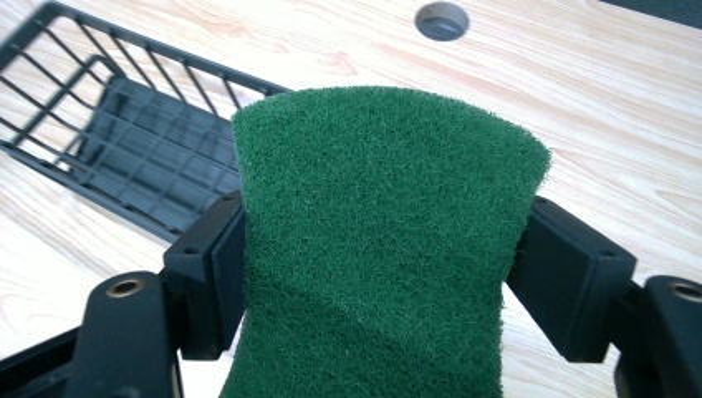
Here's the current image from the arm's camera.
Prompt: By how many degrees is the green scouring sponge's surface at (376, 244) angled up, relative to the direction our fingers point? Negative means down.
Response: 18

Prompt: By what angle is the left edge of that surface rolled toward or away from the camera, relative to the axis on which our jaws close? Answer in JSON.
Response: {"direction": "away", "degrees": 1}

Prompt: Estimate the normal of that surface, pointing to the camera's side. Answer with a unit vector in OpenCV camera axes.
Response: [-0.01, 0.00, -1.00]

